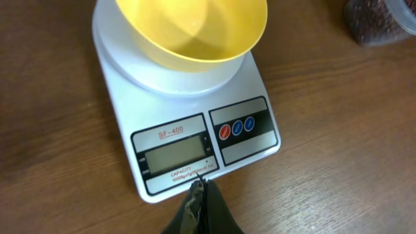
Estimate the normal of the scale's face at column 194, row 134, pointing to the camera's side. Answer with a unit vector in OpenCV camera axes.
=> x=0.34, y=-0.13, z=-0.93
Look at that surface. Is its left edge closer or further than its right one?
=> Closer
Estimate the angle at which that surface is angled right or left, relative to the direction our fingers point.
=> 24° right
